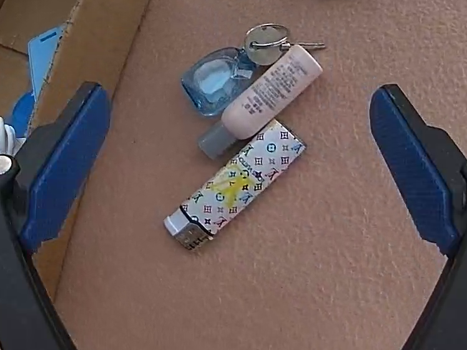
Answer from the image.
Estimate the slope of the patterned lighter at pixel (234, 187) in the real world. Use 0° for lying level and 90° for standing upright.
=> 1°
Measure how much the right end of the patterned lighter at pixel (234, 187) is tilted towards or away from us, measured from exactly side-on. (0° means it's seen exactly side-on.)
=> Towards by 12°
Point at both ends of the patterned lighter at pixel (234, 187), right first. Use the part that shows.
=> (290, 131) and (175, 239)
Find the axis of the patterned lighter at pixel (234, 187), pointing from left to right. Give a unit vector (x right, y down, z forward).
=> [0.69, -0.70, -0.18]
